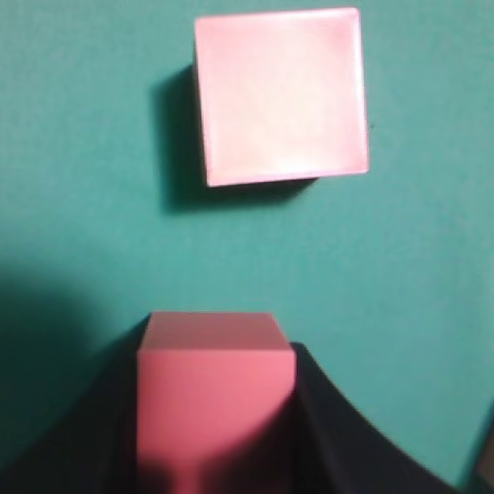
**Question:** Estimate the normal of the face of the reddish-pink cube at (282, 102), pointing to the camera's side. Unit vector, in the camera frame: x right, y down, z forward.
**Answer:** (0.11, 0.15, -0.98)

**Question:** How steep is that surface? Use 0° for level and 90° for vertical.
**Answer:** 1°

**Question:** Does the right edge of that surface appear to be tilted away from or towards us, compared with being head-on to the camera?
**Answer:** away

